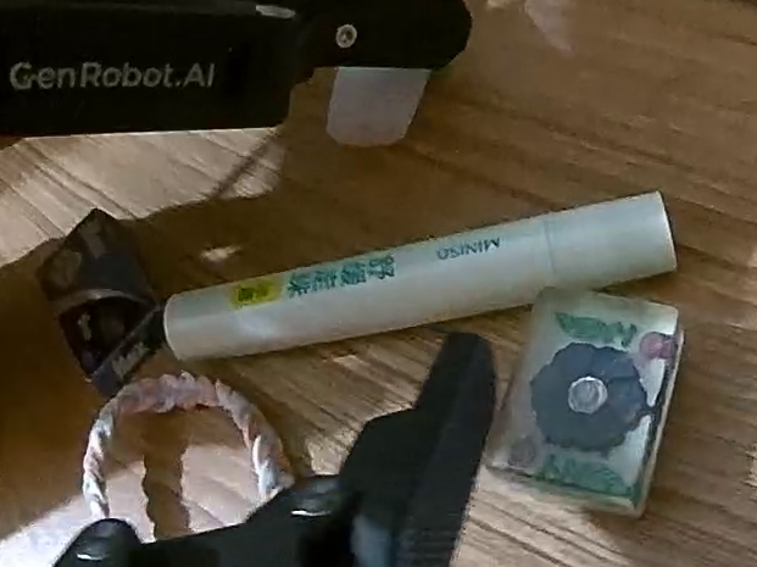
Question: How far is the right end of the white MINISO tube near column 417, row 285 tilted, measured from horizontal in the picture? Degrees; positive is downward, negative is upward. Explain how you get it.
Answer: Ends: right column 670, row 228; left column 166, row 334
Result: -12

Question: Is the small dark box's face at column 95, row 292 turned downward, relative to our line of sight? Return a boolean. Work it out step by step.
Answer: Normal (right, down, forward): (-0.36, -0.47, -0.81)
Result: False

